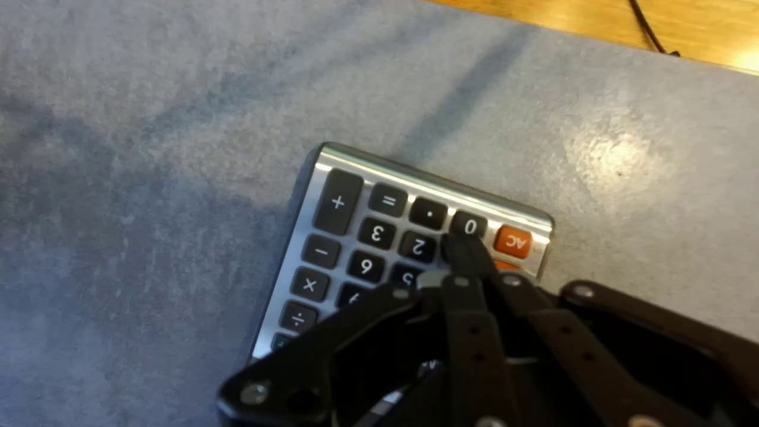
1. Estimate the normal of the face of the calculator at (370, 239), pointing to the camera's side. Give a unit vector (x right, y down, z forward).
(0.00, 0.00, -1.00)
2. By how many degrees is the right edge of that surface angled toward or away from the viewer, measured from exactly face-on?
toward the viewer by 1 degree
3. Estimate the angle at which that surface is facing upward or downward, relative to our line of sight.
downward by 4 degrees
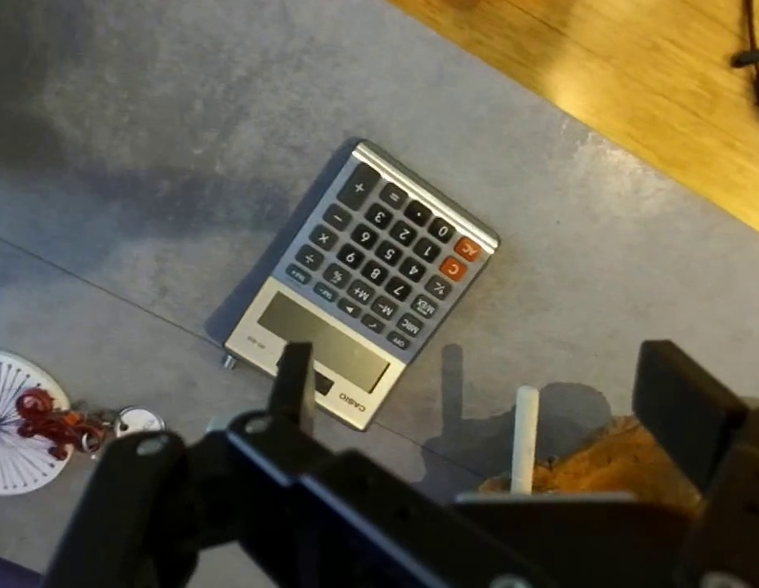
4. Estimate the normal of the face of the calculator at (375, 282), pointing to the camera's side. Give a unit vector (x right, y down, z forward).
(0.07, 0.28, -0.96)
